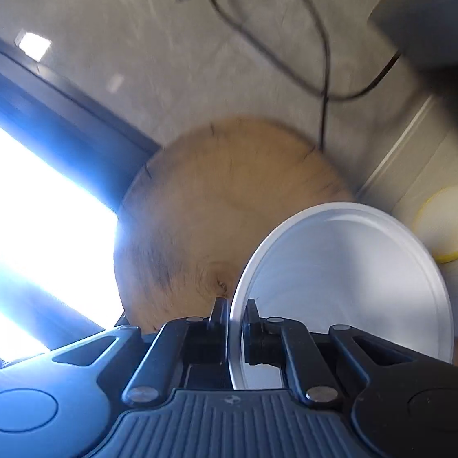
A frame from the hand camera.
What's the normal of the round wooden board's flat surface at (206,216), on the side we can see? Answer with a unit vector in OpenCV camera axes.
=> (-0.39, 0.25, -0.89)
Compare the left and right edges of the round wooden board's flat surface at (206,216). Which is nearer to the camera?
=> right
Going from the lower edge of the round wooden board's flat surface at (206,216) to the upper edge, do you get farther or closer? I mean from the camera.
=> closer
